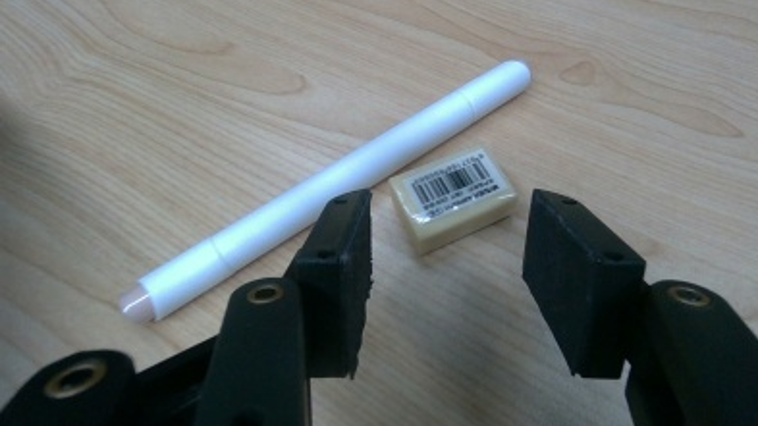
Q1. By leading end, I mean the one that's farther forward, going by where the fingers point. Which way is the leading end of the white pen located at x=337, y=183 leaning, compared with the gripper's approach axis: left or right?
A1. Right

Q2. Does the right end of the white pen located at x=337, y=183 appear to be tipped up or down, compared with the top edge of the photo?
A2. Up

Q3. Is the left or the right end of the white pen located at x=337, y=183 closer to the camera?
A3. The left end

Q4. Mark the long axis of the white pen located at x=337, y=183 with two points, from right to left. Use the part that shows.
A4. x=528, y=67 and x=123, y=314

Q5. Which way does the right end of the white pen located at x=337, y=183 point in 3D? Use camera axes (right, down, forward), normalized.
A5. (0.82, -0.54, 0.21)

